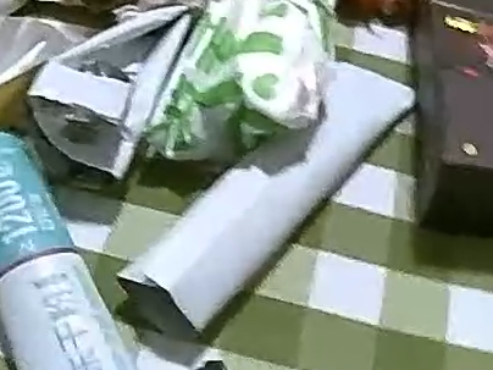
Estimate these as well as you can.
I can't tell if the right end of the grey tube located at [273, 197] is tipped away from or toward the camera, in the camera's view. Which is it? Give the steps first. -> Ends: right [399, 73]; left [143, 317]
Axis, left to right (right, down, forward): x=0.59, y=-0.52, z=0.62
Result: away from the camera
